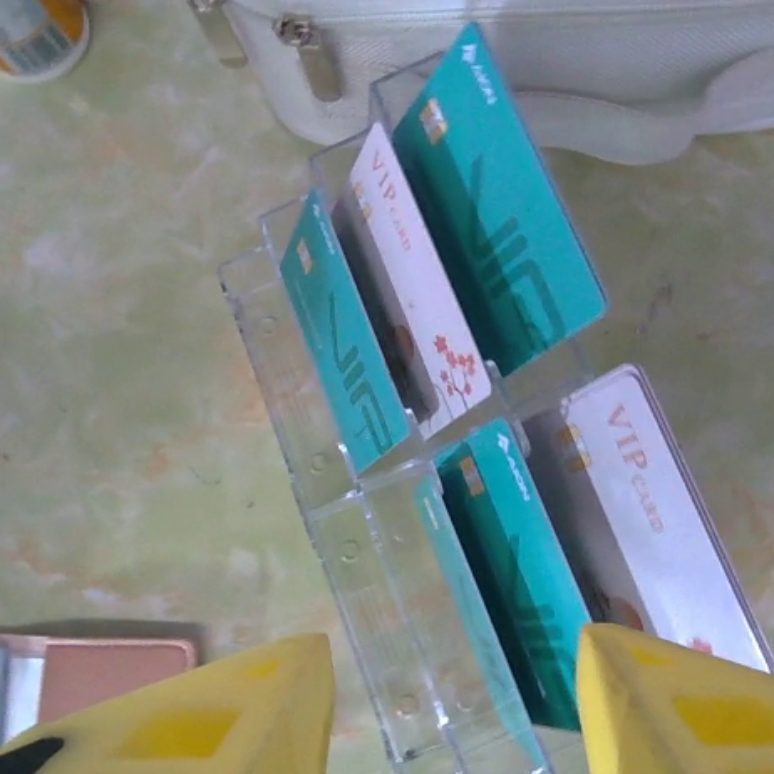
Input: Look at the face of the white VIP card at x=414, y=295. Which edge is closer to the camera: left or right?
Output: The right edge
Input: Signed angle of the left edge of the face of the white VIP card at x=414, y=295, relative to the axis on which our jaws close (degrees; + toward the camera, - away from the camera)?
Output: -54
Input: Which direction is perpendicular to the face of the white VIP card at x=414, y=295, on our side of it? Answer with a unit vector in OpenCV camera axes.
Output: x=-0.85, y=0.21, z=-0.48
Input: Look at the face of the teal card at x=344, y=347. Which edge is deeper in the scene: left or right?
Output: The left edge
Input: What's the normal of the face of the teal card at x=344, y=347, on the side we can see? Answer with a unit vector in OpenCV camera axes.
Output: x=-0.86, y=0.22, z=-0.45
